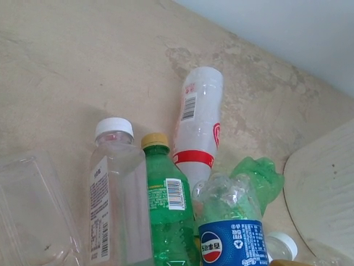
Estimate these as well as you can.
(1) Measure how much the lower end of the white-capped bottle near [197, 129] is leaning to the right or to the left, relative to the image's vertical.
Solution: 6 degrees left
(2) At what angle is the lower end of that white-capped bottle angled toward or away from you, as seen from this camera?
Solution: 31 degrees toward
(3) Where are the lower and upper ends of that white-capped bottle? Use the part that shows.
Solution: [190, 188] and [203, 66]
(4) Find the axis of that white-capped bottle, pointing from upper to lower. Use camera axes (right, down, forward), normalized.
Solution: (-0.11, 0.87, -0.49)
